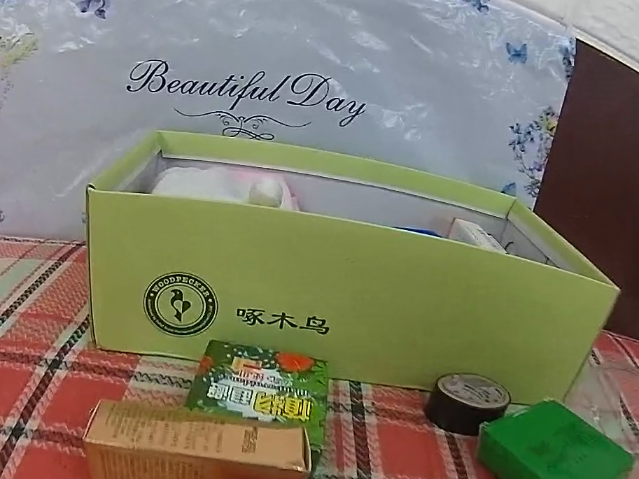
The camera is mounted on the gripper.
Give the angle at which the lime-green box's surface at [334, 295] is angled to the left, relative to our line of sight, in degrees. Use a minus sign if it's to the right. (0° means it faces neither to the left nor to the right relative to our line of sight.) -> -6
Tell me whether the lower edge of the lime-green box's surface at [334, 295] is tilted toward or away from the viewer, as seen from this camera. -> Away from the viewer.
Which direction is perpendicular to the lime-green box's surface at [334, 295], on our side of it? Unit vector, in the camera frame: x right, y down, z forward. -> x=0.06, y=0.39, z=-0.92
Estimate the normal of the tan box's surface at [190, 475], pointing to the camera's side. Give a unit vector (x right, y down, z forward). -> x=0.03, y=0.32, z=-0.95
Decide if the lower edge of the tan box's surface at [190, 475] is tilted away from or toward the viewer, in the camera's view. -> Away from the viewer.
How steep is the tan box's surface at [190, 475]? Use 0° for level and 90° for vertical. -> 87 deg.
